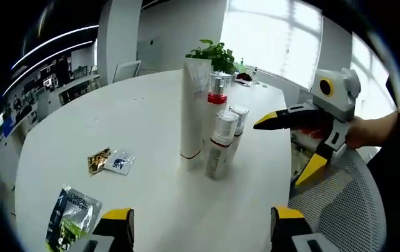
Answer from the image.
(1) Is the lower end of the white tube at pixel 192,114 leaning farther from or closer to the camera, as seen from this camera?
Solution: farther
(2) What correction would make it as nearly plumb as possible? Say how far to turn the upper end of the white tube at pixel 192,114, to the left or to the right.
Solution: turn it right by 2 degrees
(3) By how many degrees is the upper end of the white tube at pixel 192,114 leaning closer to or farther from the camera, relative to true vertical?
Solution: 0 degrees
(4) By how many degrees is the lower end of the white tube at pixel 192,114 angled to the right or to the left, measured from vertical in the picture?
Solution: left by 3 degrees
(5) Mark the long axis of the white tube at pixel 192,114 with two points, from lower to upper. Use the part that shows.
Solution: 190,170 and 196,58
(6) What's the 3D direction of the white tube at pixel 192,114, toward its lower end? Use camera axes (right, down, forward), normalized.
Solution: (-0.08, 0.85, 0.52)
